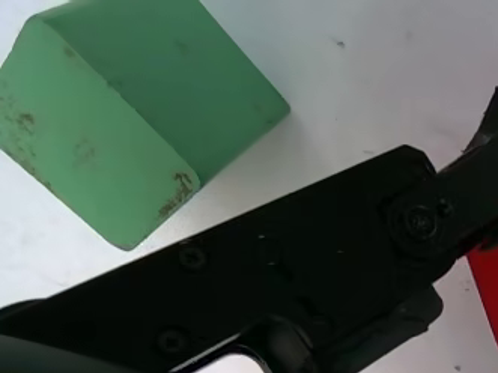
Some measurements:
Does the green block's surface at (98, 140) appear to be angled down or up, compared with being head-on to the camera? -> down
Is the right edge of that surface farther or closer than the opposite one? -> closer
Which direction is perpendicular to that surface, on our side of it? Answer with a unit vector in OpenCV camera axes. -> x=-0.49, y=0.47, z=-0.73
